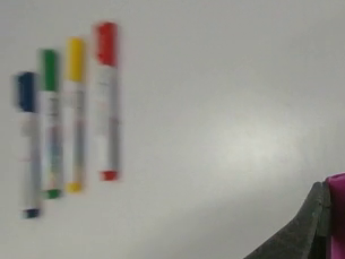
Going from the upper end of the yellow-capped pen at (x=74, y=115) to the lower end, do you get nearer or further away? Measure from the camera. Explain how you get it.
Ends: lower (x=75, y=191); upper (x=74, y=37)
Axis, upper to lower (right, down, forward): (0.04, 0.97, -0.24)
Result: nearer
